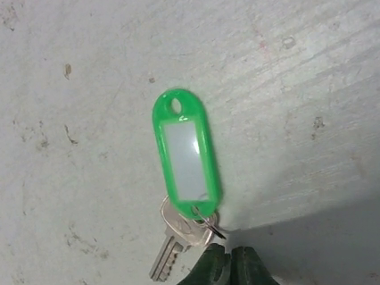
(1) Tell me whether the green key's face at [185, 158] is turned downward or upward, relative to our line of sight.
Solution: Downward
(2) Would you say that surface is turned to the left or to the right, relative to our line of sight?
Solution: To the left
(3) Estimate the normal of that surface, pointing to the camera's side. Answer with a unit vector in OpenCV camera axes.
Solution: x=-0.53, y=0.19, z=-0.82
